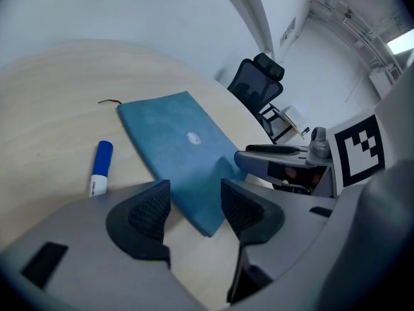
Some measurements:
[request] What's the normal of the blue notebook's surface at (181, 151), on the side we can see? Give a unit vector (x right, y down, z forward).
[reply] [0.48, -0.46, -0.75]
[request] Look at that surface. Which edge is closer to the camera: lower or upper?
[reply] lower
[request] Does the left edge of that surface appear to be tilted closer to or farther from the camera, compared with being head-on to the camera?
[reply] closer
